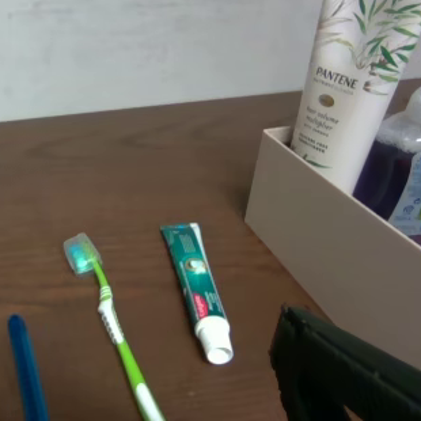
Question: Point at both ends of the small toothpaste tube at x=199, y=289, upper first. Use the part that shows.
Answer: x=177, y=222 and x=223, y=363

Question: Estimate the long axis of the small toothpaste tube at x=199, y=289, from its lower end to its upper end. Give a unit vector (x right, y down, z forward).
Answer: x=-0.24, y=-0.58, z=0.78

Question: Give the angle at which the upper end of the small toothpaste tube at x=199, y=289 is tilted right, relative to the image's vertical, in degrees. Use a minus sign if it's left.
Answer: -18

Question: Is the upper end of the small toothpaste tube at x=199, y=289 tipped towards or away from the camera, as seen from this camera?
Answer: away from the camera

